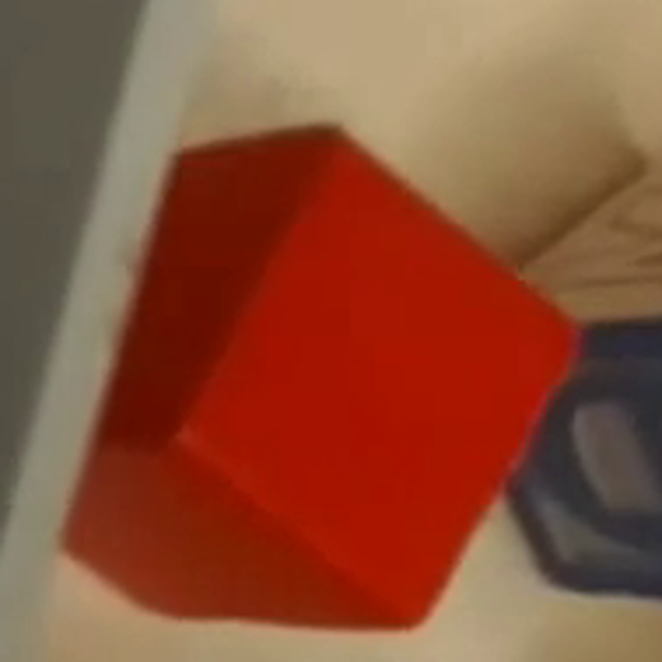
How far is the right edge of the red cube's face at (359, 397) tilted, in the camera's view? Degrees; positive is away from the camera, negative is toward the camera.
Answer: 42
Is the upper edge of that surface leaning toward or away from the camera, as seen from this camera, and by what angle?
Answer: 0°
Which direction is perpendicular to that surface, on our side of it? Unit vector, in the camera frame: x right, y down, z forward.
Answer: (0.66, -0.02, -0.75)
